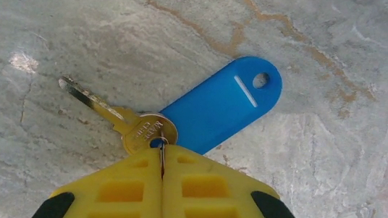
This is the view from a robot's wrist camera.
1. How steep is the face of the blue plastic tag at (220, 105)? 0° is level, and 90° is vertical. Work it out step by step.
Normal (right, down, forward): x=0.21, y=0.47, z=-0.86
Up: x=0.23, y=0.52, z=-0.82
Result: 4°
